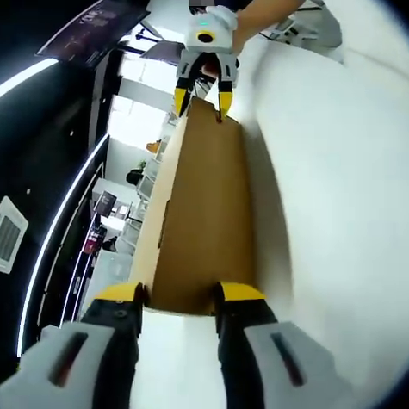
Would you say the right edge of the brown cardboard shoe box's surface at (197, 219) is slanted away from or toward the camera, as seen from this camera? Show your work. Normal (right, down, forward): (0.55, -0.46, -0.70)
Result: away
